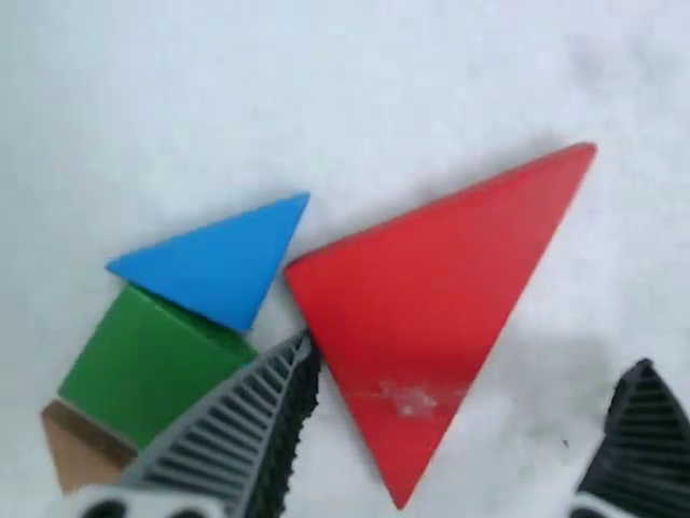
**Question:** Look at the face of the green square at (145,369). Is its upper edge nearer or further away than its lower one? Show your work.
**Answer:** Normal (right, down, forward): [-0.06, 0.24, -0.97]
Result: nearer

